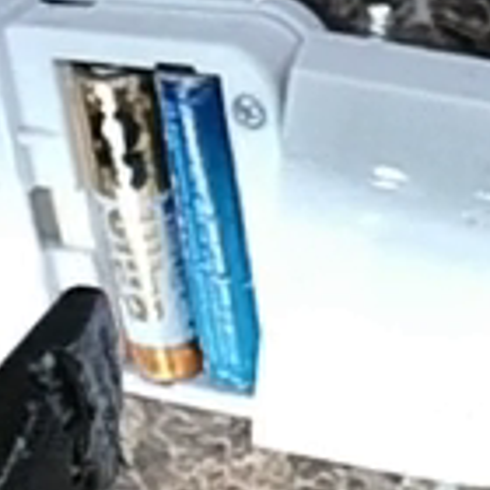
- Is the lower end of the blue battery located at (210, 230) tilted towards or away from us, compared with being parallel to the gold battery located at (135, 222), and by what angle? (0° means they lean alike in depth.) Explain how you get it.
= Ends: lower (238, 391); upper (185, 68)
Axis, upper to lower (right, down, forward): (0.12, 0.85, 0.52)
Other ends: lower (166, 380); upper (108, 63)
Other axis, upper to lower: (0.11, 0.85, 0.52)
Result: 0°.
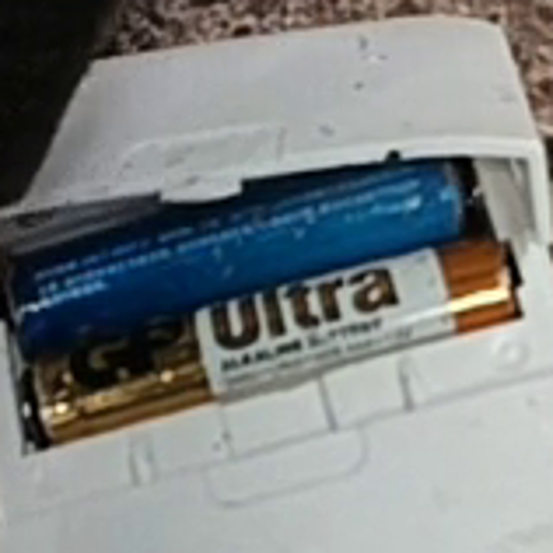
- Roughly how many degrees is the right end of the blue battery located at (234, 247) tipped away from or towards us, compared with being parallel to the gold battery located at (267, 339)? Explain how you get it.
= Ends: right (464, 190); left (6, 312)
Axis, left to right (right, down, forward): (0.96, -0.24, -0.10)
Other ends: right (512, 271); left (23, 415)
Other axis, left to right: (0.96, -0.28, -0.05)
Result: Towards by 3°.
